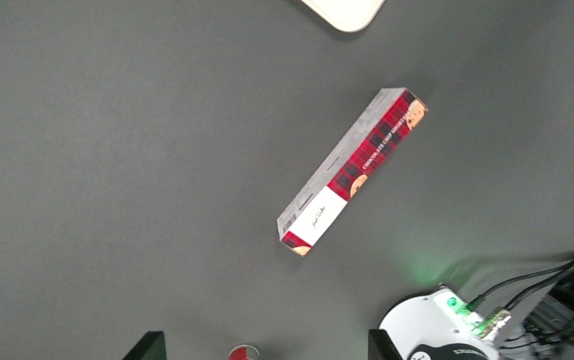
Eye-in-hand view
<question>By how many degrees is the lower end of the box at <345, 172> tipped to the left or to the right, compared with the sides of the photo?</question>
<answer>39° left</answer>
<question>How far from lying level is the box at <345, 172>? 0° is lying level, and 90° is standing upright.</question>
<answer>2°</answer>
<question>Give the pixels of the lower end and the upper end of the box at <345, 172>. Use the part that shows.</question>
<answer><286, 245> and <410, 92></answer>
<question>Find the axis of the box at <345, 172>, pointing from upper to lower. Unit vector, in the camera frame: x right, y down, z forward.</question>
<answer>(-0.61, 0.78, 0.09)</answer>
